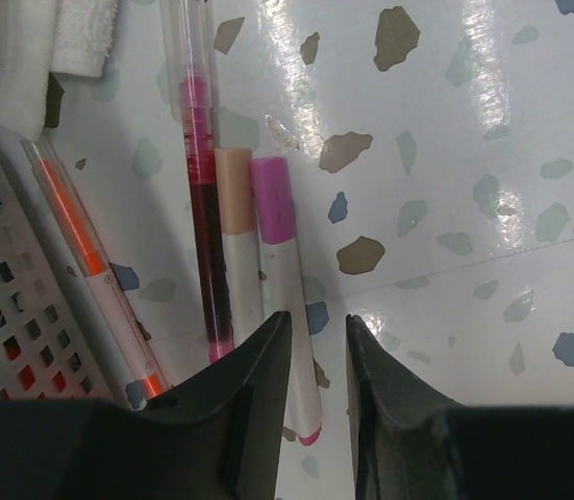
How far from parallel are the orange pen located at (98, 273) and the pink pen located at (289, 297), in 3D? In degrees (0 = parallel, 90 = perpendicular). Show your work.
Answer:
Ends: lower (158, 394); upper (33, 138)
Axis, upper to lower (right, down, forward): (0.33, 0.92, 0.21)
Other ends: upper (266, 157); lower (314, 444)
Other axis, lower to upper: (-0.15, -0.95, -0.28)
Result: 11 degrees
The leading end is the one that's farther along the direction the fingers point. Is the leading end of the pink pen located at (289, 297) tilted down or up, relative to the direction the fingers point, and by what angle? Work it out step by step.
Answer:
Ends: upper (266, 157); lower (314, 444)
Axis, lower to upper (right, down, forward): (-0.15, -0.95, -0.28)
Fingers: (0.08, -0.74, 0.67)
Result: 60 degrees up
